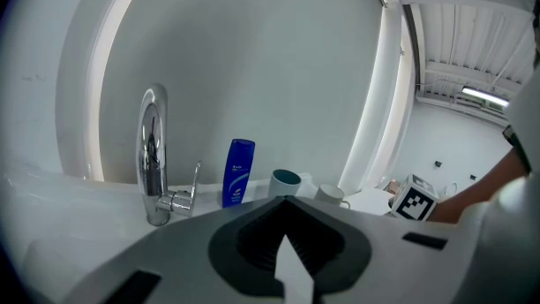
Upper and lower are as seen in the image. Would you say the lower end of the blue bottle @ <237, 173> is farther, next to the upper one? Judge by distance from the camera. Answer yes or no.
yes

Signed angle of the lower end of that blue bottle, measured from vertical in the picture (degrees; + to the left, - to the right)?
13

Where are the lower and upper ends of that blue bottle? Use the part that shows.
<229, 208> and <245, 139>

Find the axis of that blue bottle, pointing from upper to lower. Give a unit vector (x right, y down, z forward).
[-0.27, 0.92, 0.27]

